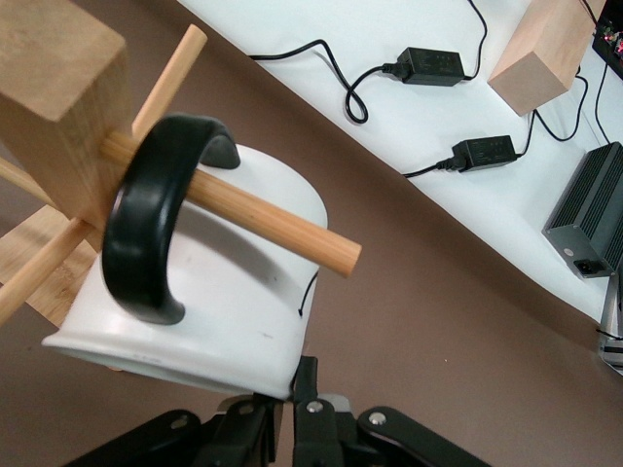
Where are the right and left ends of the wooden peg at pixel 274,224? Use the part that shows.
355,263 and 189,182
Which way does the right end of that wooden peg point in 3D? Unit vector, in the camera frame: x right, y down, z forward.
[0.89, 0.43, -0.12]
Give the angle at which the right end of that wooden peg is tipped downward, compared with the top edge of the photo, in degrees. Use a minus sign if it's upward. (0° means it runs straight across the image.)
26
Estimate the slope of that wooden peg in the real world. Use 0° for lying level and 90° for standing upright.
22°
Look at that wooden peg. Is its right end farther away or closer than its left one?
closer
